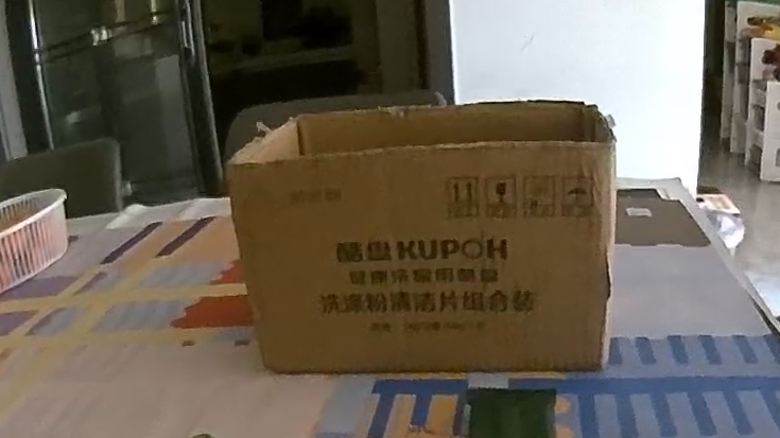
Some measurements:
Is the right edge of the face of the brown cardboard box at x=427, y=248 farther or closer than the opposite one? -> closer
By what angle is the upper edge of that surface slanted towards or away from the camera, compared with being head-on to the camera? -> towards by 23 degrees
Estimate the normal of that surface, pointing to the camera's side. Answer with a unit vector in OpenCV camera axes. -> (-0.20, 0.35, -0.91)
